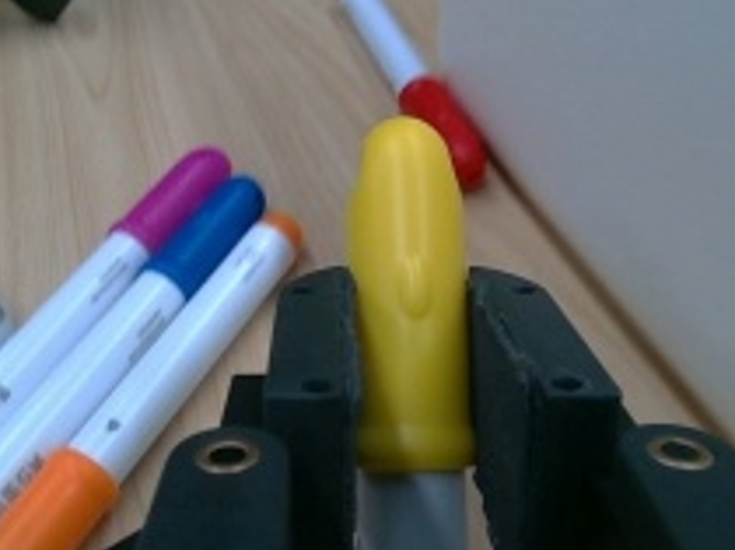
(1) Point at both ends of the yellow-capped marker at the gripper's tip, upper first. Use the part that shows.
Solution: (414, 116) and (412, 471)
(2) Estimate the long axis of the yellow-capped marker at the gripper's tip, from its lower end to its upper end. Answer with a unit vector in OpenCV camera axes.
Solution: (0.03, -0.92, 0.40)
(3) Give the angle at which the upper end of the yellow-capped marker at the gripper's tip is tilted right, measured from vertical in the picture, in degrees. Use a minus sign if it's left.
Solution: 0
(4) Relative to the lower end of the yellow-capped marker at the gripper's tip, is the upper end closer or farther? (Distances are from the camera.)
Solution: Farther.
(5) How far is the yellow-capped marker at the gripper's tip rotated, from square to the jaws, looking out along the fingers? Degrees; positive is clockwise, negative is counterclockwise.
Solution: 3
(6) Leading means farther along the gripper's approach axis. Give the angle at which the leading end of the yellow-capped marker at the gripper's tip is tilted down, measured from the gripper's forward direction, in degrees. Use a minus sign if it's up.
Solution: -49
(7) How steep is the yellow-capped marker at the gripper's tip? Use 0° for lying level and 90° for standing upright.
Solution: 20 degrees.
